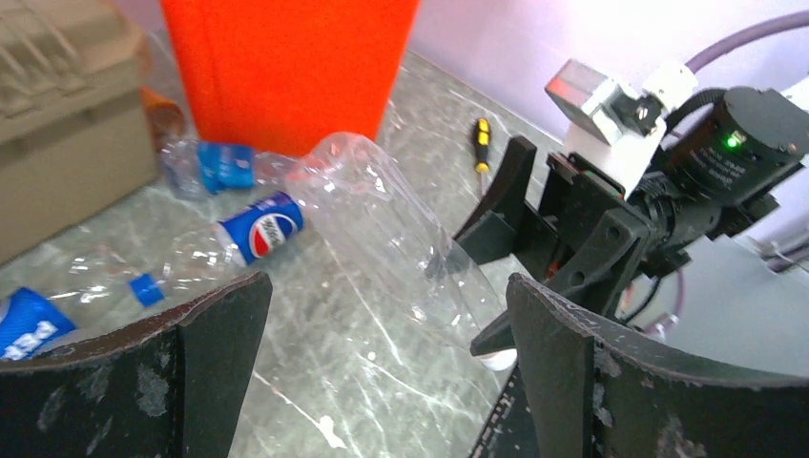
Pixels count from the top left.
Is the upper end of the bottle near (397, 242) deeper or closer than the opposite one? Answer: Closer
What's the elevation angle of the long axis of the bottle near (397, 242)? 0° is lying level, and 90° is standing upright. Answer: 36 deg
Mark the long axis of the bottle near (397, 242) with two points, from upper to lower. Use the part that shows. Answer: (311, 150) and (483, 335)
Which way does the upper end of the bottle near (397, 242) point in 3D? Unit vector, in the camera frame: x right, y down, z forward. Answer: (-0.59, -0.66, -0.46)
